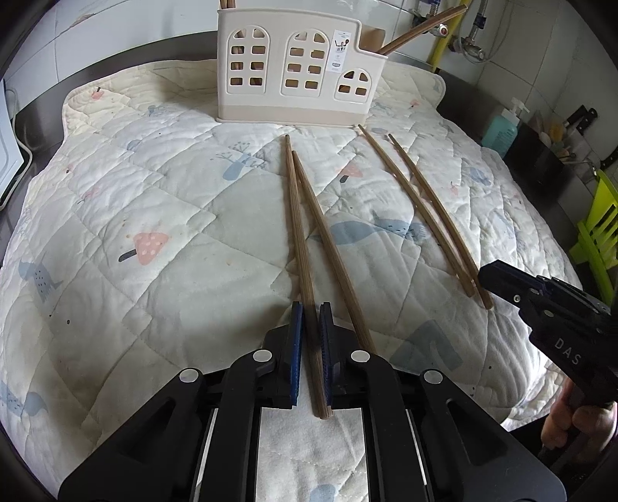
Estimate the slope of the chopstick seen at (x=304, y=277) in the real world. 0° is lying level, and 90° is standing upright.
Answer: 0°
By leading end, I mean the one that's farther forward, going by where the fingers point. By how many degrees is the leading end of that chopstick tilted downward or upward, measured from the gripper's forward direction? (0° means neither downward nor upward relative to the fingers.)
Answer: 41° upward
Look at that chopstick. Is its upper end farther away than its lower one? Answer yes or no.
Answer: Yes
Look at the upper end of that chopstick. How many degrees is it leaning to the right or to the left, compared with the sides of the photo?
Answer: 7° to the left
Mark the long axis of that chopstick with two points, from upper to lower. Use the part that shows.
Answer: (x=287, y=134) and (x=324, y=418)
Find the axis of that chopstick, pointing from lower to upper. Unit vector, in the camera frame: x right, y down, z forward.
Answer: (-0.12, -0.83, 0.55)
